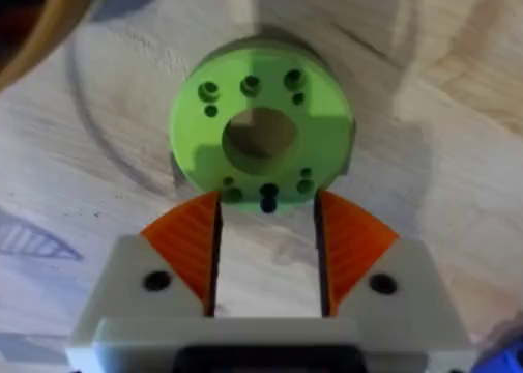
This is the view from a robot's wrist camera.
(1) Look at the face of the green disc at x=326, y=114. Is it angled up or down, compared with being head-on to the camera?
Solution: Down
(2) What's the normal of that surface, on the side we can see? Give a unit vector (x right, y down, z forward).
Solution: (-0.02, 0.58, -0.82)
